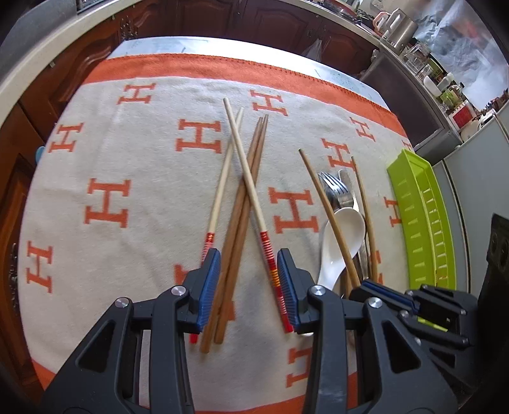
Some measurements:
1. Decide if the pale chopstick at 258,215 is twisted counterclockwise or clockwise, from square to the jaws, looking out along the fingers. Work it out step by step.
Ends: upper 225,97; lower 289,331
Axis, lower to upper (right, down, forward): [-0.25, -0.93, 0.25]
Fingers: [-0.04, -0.30, 0.95]
Result: counterclockwise
